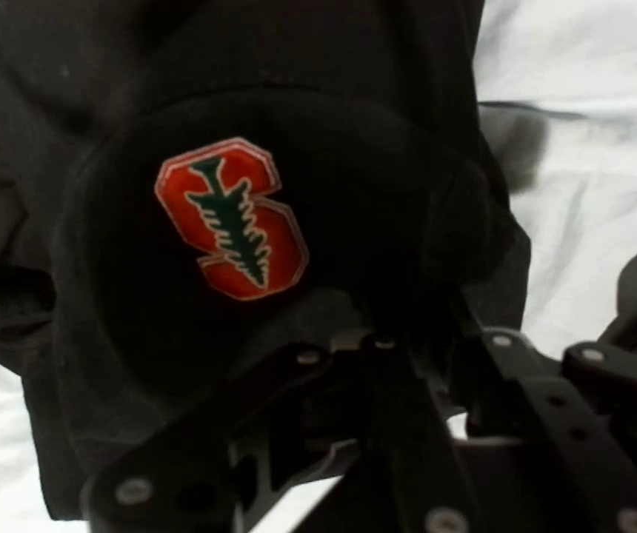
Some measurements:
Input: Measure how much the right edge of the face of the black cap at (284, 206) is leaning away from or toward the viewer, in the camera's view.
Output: 0 degrees
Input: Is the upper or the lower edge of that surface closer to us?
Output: upper
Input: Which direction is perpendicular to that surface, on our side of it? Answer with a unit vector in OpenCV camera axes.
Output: x=0.06, y=0.37, z=-0.93
